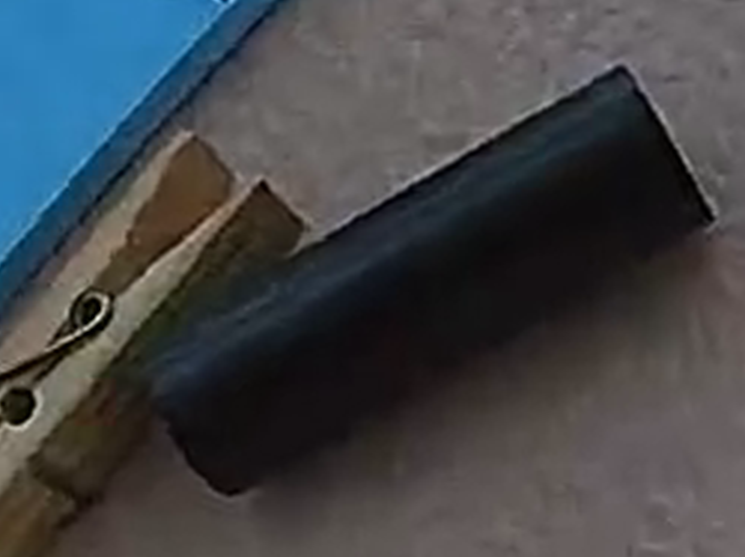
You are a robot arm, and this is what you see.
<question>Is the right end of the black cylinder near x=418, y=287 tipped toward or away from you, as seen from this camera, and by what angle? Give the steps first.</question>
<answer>Ends: right x=675, y=136; left x=165, y=444
Axis, left to right (right, down, forward): (0.84, -0.51, -0.16)
Result: Toward by 9 degrees.</answer>
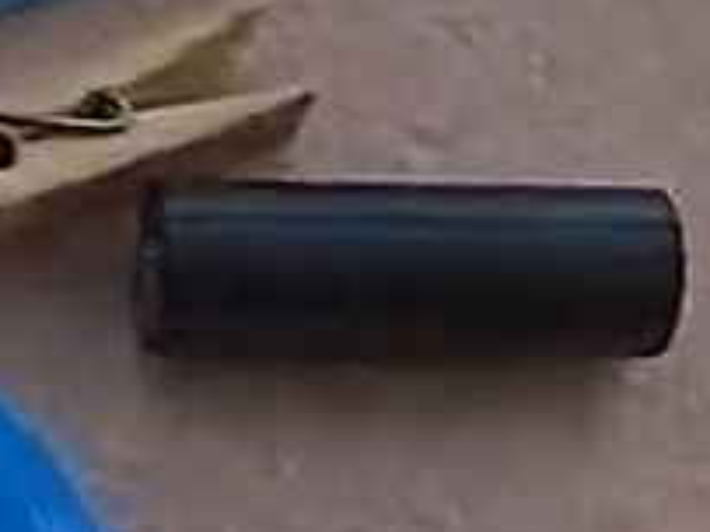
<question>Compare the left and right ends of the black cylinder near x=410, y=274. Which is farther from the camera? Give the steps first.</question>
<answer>Ends: left x=135, y=273; right x=683, y=273
Axis, right to left (right, down, forward): (-0.97, -0.01, -0.25)
Result: Right.</answer>
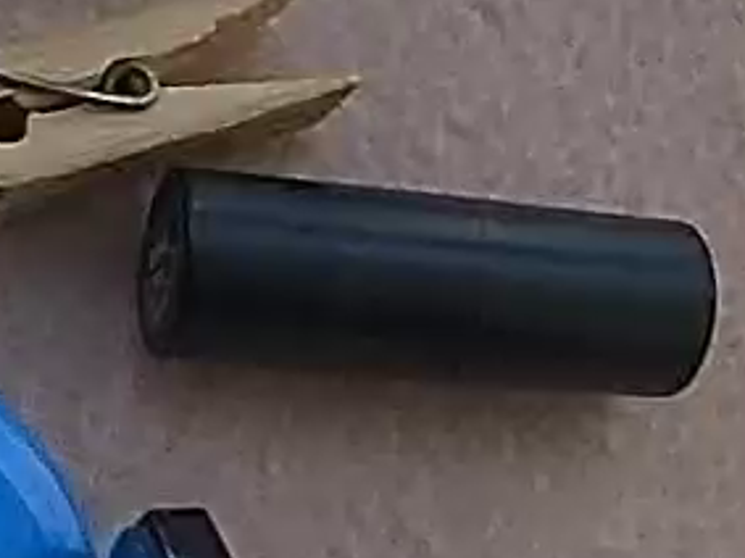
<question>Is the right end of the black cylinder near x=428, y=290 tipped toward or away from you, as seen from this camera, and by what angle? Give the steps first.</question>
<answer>Ends: right x=714, y=327; left x=141, y=250
Axis, left to right (right, down, forward): (0.92, 0.13, 0.36)
Result: Away by 24 degrees.</answer>
